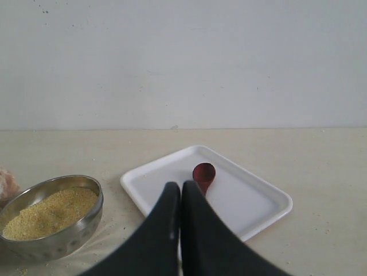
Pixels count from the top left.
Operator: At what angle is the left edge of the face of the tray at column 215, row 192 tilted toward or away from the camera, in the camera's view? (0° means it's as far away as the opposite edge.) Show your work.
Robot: Normal (right, down, forward): (-0.11, -0.89, -0.44)
Result: Away from the camera by 5°.
